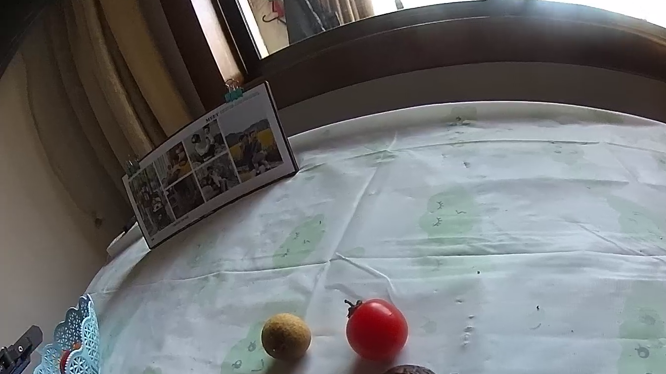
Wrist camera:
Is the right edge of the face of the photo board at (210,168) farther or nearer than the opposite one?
nearer
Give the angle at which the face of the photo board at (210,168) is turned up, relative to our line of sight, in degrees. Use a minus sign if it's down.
-5
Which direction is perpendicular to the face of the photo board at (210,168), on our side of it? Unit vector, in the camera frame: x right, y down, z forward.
x=-0.10, y=0.12, z=-0.99
